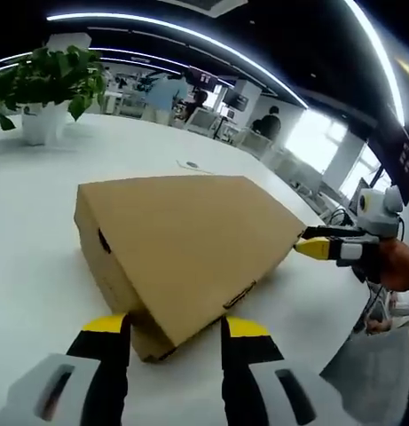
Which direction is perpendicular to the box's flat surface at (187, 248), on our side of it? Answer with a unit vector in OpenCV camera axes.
x=0.39, y=-0.76, z=-0.52
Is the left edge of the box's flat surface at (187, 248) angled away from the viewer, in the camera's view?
No
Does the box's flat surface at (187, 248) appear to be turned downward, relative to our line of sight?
No
